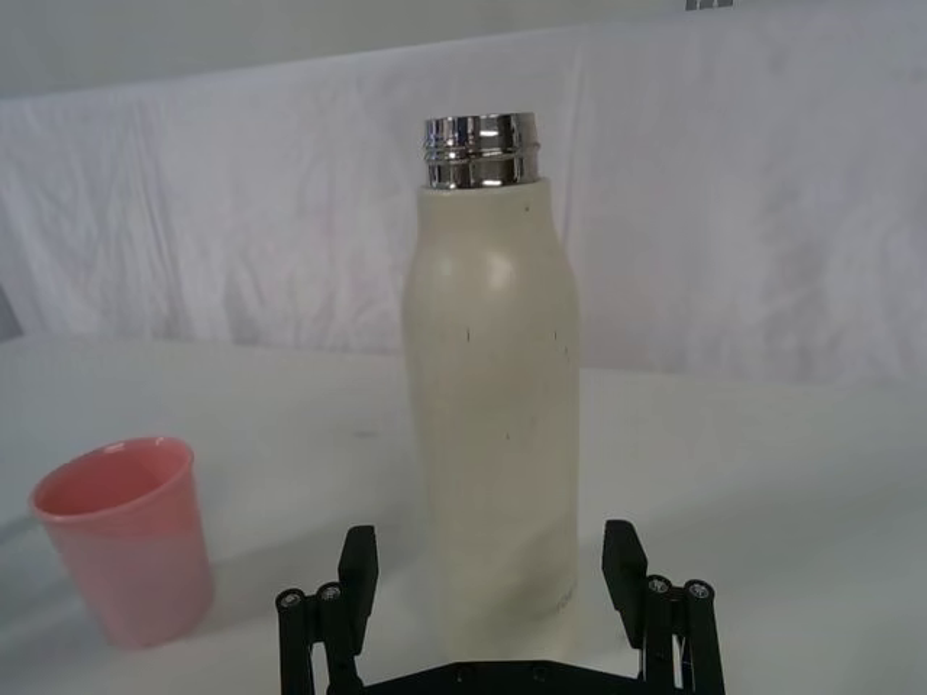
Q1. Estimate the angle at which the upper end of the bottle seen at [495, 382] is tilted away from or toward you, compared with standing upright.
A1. away by 4°

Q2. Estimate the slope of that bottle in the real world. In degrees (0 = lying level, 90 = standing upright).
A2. 86°

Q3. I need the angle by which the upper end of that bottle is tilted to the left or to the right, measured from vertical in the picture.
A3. left by 4°

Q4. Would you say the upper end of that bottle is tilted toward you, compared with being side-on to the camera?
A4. yes

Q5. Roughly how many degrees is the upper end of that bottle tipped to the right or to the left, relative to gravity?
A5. left by 1°

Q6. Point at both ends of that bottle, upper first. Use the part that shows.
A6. [476, 115] and [514, 660]

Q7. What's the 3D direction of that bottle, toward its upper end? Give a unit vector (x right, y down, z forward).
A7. x=-0.08, y=-0.96, z=-0.28

